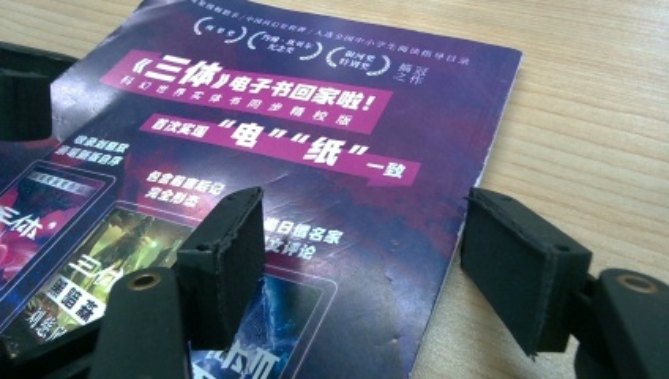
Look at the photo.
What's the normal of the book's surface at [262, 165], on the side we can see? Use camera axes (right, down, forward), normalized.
[-0.12, -0.52, -0.84]

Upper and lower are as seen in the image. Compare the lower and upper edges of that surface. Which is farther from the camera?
upper

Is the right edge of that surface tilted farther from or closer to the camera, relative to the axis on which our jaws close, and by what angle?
7° closer

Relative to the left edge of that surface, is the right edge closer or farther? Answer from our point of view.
closer

